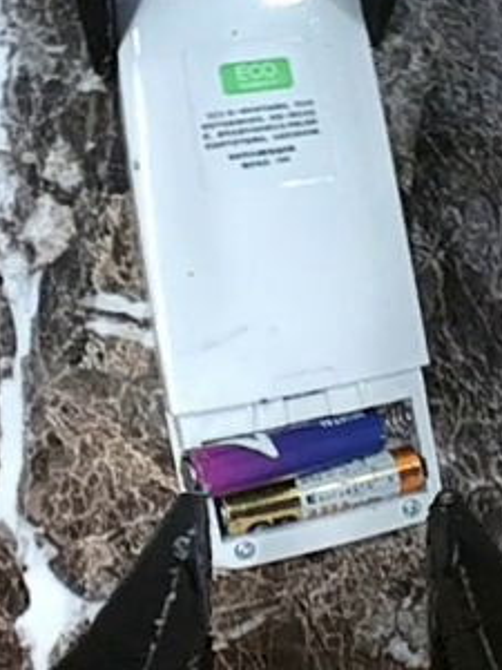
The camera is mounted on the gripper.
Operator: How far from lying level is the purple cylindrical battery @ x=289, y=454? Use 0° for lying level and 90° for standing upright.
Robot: 9°.
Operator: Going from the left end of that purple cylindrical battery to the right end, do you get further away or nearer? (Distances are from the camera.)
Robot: Further away.
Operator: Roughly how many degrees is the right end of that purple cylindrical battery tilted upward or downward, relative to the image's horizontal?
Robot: Upward by 14°.
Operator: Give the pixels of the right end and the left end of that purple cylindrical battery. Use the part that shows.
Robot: x=386, y=428 and x=192, y=476
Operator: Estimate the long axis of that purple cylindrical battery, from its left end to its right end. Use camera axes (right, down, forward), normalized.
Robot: (0.93, -0.17, 0.33)
